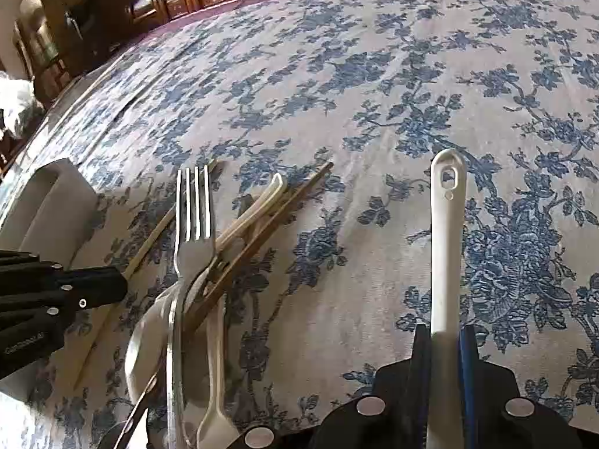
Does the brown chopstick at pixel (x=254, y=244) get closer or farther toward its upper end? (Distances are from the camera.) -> farther
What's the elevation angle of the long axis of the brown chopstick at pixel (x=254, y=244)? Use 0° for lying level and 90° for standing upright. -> 9 deg
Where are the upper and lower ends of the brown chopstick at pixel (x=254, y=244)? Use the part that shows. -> (x=330, y=162) and (x=186, y=331)
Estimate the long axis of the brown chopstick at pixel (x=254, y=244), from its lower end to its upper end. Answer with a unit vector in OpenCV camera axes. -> (0.58, -0.66, 0.48)
